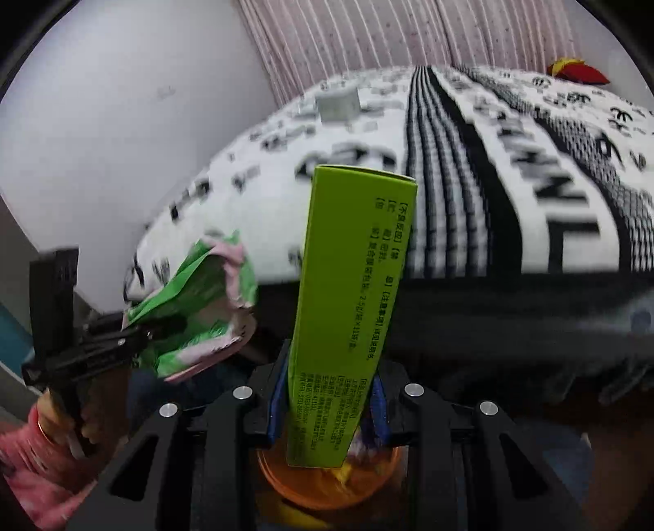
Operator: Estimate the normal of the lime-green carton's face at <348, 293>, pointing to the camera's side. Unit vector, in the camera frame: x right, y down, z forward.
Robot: (-0.03, 0.25, -0.97)
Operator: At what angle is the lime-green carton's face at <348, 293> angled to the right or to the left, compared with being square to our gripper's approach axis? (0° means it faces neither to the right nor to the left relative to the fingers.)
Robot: 1° left
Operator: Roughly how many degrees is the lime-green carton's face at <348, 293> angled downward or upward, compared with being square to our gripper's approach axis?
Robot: 4° down
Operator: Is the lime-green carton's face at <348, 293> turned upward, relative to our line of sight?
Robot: No
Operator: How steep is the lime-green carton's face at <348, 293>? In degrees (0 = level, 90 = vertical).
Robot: 60°
